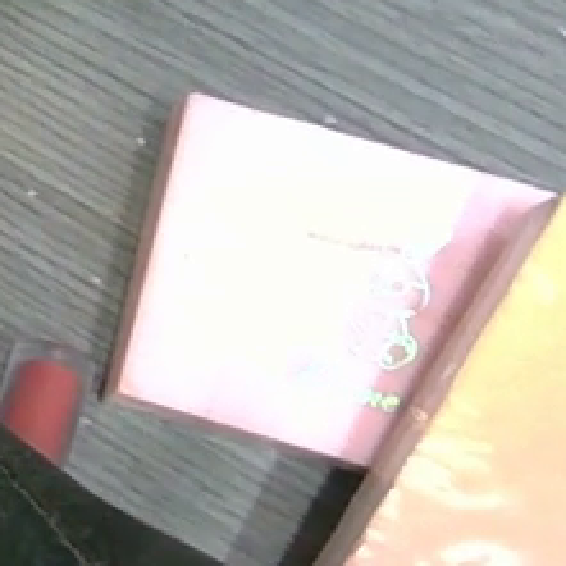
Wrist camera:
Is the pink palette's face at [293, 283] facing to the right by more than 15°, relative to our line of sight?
Yes
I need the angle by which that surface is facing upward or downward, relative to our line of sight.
Upward by 14°
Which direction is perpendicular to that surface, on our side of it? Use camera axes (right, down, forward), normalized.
(0.38, -0.22, -0.90)
